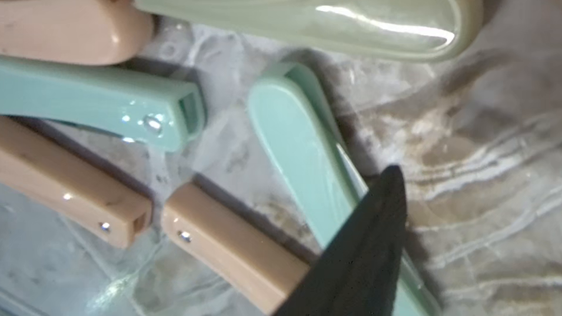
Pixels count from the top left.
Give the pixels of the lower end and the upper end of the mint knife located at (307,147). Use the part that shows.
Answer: (348,231) and (267,67)
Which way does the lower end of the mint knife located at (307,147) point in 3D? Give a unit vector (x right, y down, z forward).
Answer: (0.48, 0.81, 0.34)
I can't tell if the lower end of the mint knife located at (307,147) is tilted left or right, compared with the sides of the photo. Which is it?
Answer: right
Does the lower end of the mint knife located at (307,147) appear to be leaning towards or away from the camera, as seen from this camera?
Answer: away
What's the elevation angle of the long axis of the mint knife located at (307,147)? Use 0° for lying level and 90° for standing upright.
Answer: 0 degrees
